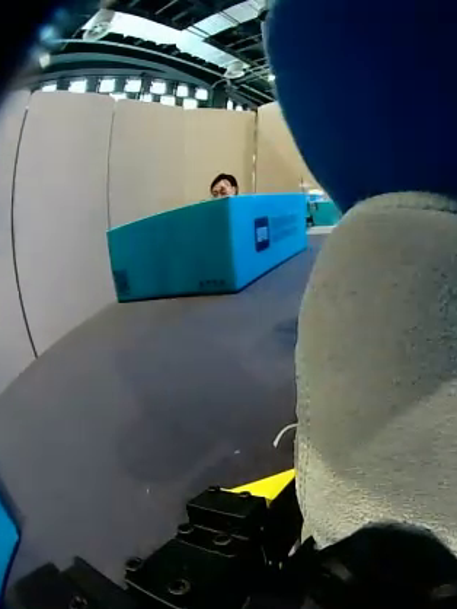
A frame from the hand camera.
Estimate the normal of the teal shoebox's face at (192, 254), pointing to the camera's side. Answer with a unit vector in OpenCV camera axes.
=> (-0.47, 0.38, -0.79)
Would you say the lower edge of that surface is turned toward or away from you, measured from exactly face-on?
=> Away from me.
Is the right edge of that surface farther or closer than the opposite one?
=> Closer.
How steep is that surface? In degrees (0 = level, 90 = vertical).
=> 88°.
